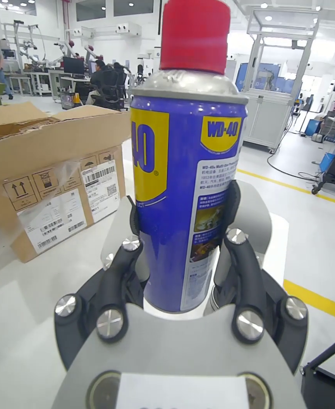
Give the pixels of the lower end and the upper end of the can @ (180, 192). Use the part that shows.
(179, 312) and (180, 69)
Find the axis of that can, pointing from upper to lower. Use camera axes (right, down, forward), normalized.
(0.03, 0.89, 0.46)
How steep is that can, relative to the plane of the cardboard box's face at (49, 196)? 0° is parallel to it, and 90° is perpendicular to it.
11 degrees
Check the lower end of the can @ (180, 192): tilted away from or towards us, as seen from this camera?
Away
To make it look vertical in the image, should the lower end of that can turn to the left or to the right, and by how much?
0 degrees
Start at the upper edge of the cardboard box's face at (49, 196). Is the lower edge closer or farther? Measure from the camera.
Farther
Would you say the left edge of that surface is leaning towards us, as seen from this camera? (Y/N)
Y
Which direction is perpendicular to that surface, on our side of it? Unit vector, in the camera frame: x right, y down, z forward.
(0.77, 0.43, -0.47)
